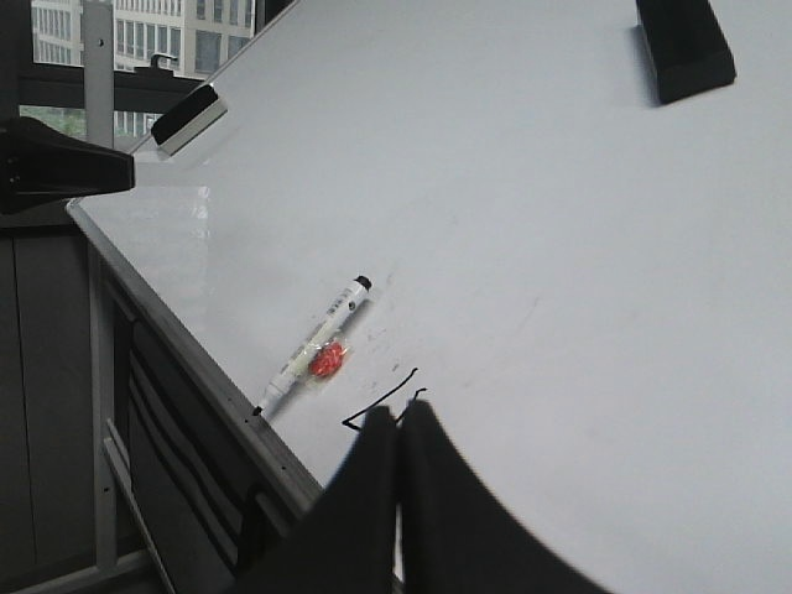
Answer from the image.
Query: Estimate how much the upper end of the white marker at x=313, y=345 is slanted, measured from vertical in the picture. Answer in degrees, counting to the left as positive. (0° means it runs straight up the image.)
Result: -39
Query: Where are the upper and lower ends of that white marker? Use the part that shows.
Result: x=367, y=278 and x=255, y=416
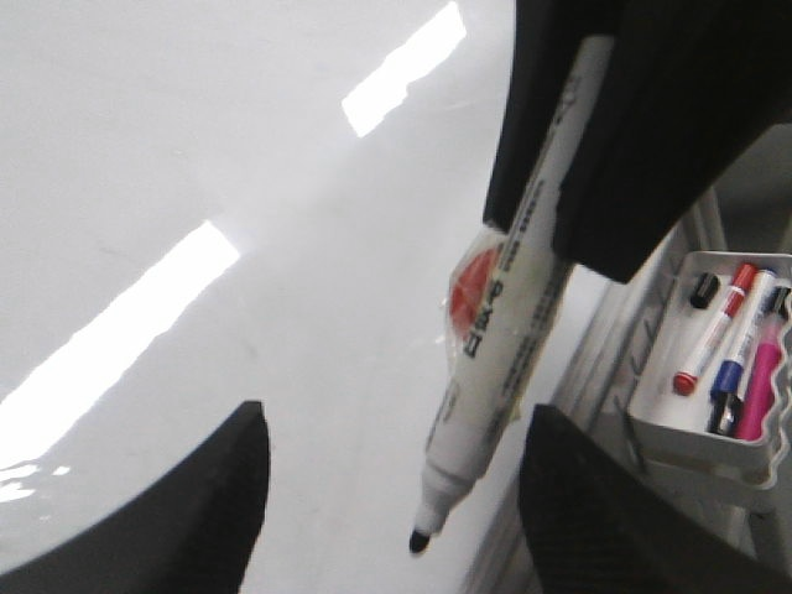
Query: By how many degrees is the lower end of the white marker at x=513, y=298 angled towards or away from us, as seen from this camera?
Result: 7° away from us
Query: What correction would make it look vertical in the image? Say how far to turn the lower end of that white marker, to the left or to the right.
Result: turn it 18° to the right
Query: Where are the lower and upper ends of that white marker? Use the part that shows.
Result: x=428, y=558 and x=601, y=34
